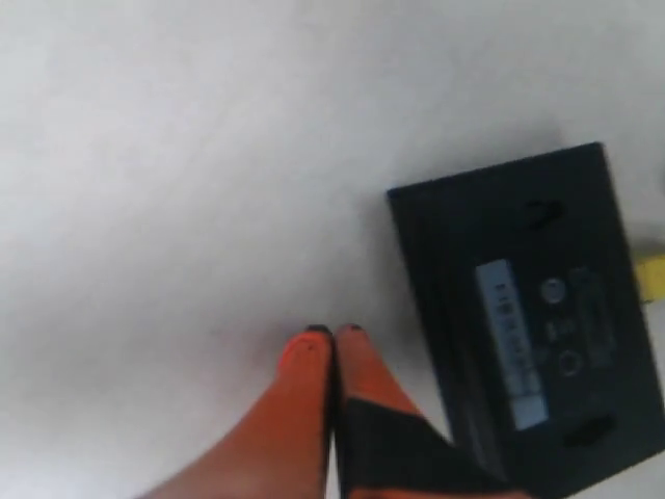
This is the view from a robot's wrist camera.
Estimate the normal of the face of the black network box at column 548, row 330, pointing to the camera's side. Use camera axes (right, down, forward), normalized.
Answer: x=0.29, y=0.05, z=-0.95
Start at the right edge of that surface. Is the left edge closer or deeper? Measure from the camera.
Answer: closer
